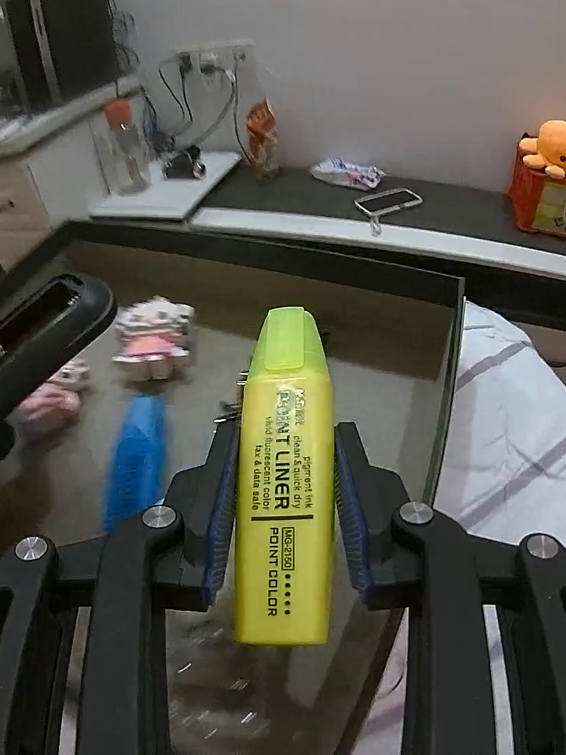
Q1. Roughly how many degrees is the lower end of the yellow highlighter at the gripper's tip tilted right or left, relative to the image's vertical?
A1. 3° left.

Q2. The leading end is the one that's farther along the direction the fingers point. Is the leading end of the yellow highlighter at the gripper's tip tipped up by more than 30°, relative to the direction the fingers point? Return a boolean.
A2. True

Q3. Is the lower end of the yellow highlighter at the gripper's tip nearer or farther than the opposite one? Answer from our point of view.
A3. Nearer.

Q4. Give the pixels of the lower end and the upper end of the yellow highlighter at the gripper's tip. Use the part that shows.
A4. (278, 645) and (297, 307)

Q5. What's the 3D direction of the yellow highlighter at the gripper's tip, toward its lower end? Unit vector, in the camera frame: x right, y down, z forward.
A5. x=-0.06, y=0.87, z=-0.50

